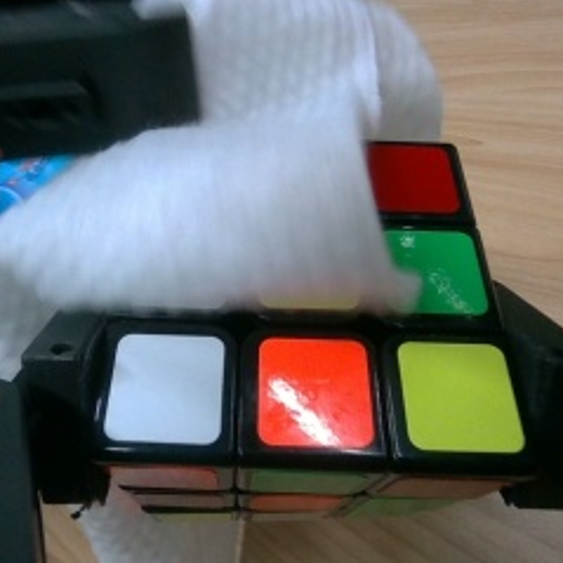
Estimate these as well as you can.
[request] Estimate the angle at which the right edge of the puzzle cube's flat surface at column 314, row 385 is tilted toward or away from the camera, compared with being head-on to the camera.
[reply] 7° away from the camera
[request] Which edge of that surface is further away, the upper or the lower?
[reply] the upper edge
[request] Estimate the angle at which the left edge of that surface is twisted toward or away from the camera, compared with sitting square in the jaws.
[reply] 2° away from the camera
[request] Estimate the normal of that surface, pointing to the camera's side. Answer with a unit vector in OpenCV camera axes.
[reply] (0.05, -0.51, -0.86)
